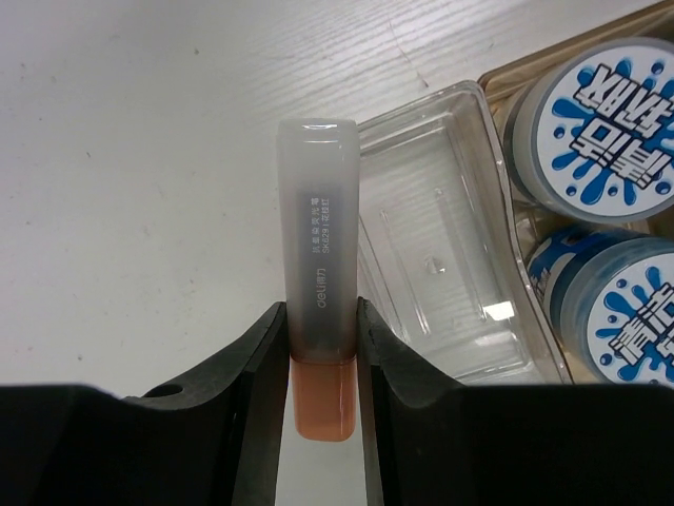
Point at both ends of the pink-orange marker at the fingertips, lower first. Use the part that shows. <317, 440> and <322, 119>
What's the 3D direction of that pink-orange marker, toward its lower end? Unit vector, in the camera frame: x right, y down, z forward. (-0.03, 0.94, 0.33)
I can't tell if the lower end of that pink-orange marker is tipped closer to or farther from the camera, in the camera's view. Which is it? Farther
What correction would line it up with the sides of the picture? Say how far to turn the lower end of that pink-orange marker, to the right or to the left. Turn it 1° right
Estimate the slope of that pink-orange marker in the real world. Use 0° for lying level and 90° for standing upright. 8°
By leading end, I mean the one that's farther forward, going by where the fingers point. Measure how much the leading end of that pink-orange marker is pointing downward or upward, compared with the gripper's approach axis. 60° up
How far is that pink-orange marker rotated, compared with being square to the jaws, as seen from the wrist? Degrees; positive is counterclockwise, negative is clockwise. -3
